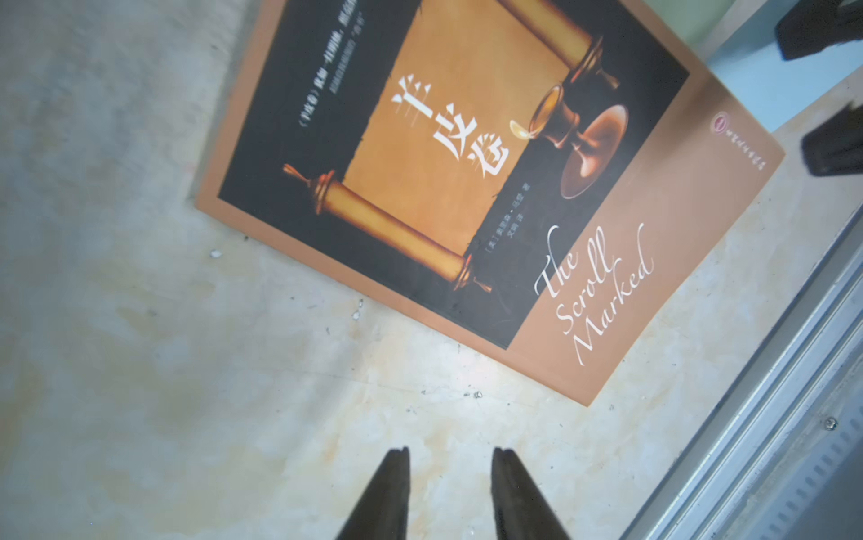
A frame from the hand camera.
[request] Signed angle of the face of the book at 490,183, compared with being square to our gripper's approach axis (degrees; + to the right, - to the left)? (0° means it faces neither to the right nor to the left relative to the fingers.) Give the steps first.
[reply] Normal (right, down, forward): [0.13, 0.26, -0.96]
Fingers: [0.01, -0.43, 0.90]
Result: 8
